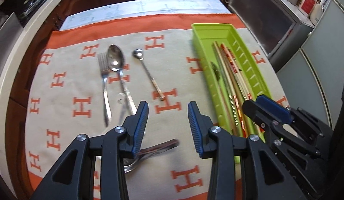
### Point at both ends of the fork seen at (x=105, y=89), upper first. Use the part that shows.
(x=104, y=52) and (x=109, y=126)

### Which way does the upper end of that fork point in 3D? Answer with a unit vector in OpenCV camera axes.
(-0.31, -0.90, 0.31)

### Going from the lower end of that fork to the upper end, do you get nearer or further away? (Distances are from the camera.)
further away

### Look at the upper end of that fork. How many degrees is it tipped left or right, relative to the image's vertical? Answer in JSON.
{"direction": "left", "degrees": 4}

